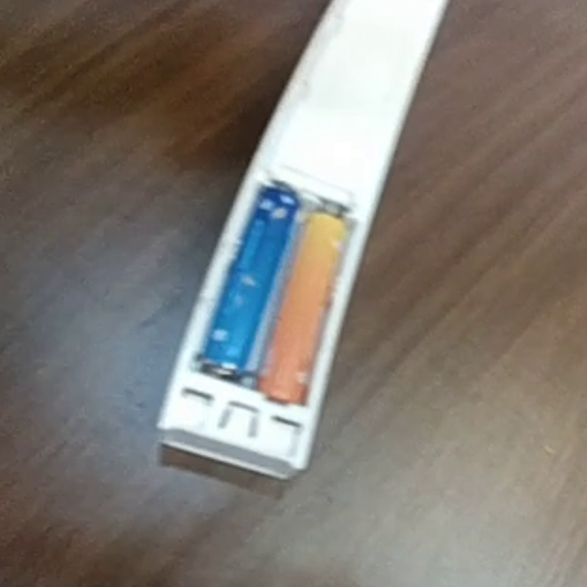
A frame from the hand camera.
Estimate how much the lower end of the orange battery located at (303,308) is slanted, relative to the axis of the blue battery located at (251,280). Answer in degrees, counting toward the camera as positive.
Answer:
0
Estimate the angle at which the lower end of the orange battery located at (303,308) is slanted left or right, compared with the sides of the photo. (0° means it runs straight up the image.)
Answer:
14° left
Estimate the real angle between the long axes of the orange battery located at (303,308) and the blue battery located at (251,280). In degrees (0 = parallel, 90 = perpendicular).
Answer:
3°
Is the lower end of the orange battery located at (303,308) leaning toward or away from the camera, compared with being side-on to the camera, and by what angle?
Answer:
23° toward the camera
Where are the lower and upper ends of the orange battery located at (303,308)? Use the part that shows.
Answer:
(281,402) and (328,214)
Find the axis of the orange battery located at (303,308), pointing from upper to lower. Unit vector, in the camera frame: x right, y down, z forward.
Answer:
(-0.23, 0.89, -0.40)
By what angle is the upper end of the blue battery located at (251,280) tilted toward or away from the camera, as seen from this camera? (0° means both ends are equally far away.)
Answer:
24° away from the camera
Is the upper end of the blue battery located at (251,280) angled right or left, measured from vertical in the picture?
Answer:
Right
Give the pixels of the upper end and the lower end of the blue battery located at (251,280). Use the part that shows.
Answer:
(287,187) and (220,374)
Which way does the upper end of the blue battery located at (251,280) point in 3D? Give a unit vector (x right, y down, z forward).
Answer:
(0.28, -0.87, 0.40)
